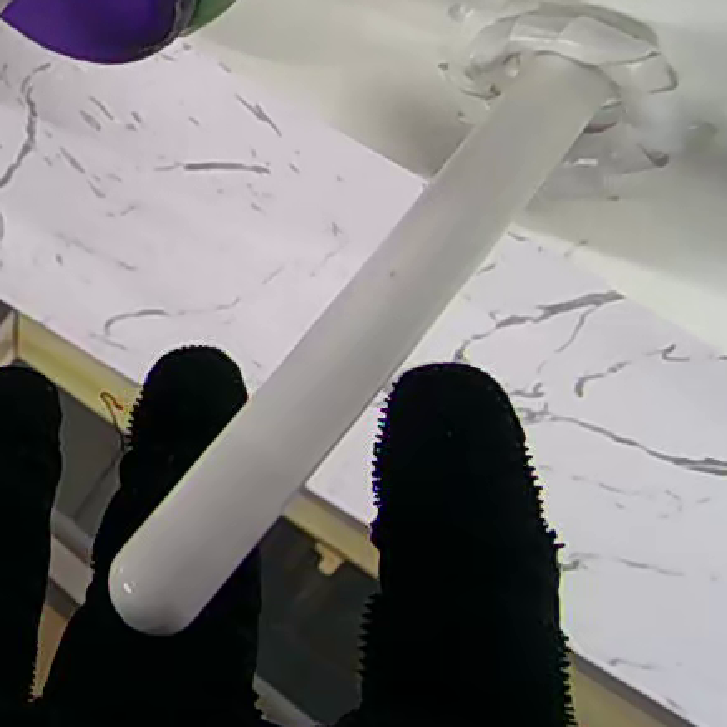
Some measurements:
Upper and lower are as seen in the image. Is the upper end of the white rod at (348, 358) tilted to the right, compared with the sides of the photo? yes
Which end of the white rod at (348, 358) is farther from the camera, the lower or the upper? upper
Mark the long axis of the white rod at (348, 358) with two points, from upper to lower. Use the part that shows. (586, 66) and (128, 623)
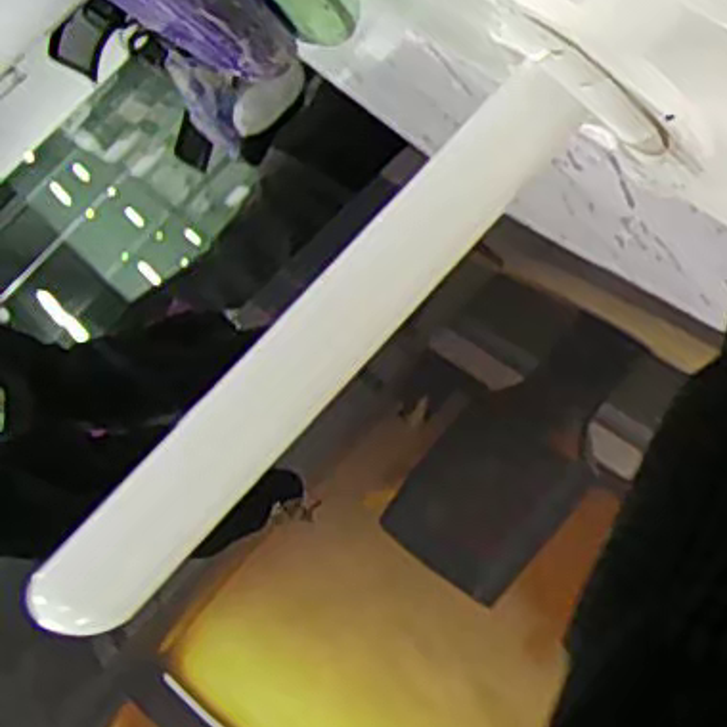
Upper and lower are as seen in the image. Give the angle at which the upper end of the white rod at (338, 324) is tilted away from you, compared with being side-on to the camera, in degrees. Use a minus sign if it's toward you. -6
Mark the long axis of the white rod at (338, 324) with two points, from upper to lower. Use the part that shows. (571, 73) and (60, 633)
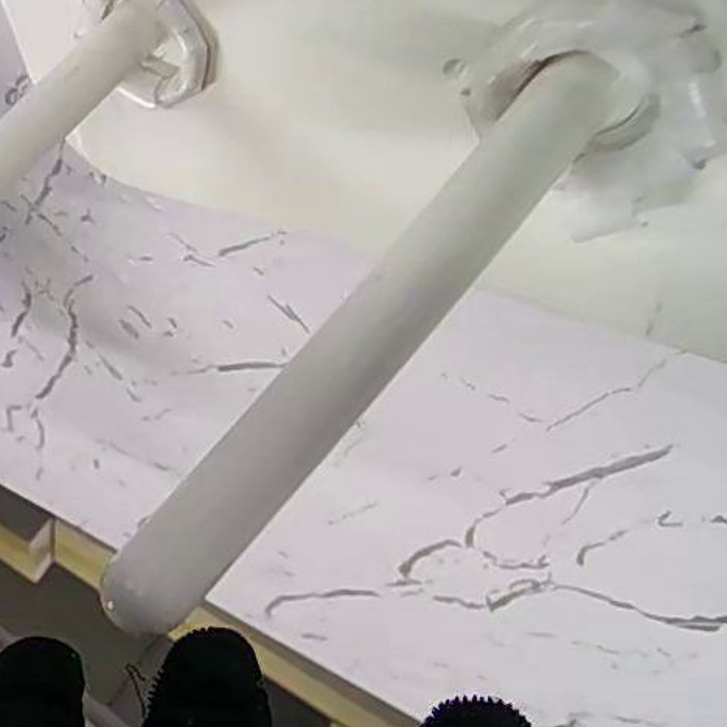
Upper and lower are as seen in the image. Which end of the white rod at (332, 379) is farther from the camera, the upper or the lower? upper
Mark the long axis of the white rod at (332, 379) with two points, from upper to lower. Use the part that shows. (608, 65) and (116, 623)
